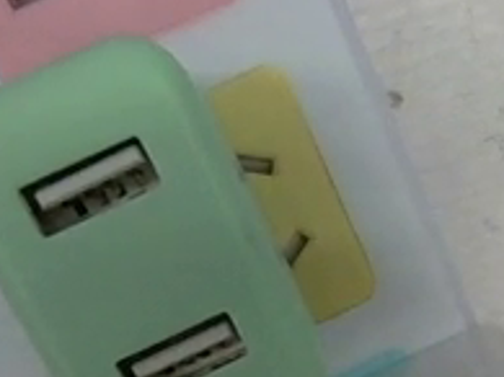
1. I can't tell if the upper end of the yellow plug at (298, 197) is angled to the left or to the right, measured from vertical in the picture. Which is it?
left
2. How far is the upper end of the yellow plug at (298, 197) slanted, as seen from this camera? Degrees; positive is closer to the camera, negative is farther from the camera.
3
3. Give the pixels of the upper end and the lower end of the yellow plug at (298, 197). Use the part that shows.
(241, 74) and (350, 309)
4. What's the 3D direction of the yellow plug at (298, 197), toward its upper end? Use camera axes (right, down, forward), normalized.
[-0.42, -0.91, -0.02]
